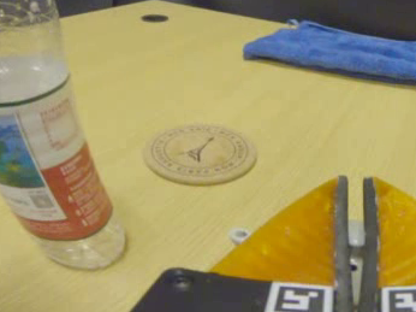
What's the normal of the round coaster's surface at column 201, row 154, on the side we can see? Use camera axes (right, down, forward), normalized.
[-0.07, -0.80, -0.59]
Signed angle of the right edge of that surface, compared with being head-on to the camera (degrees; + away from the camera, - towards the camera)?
-8
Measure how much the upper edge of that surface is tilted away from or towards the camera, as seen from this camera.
Away from the camera by 54°.
